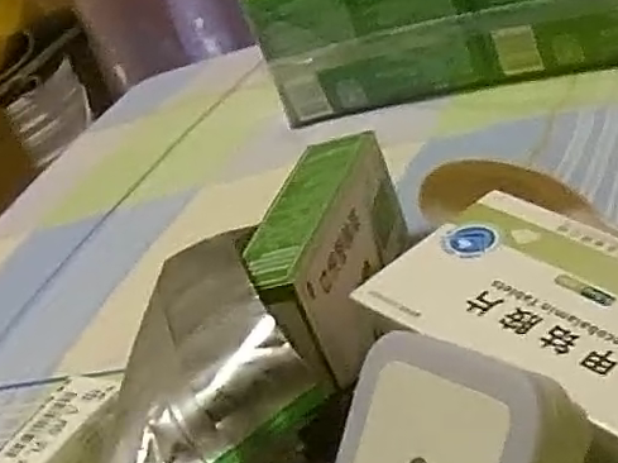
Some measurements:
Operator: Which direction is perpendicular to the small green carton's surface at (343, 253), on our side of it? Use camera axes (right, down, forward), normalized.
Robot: [0.84, -0.28, -0.47]
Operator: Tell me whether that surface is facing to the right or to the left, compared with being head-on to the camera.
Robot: Right.
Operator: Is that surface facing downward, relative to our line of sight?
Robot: No.
